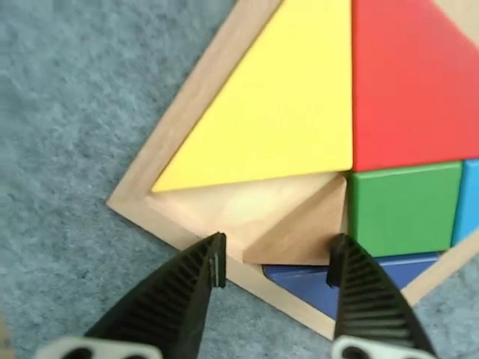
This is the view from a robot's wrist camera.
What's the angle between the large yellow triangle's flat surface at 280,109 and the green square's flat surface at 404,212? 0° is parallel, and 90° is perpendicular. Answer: 1°.
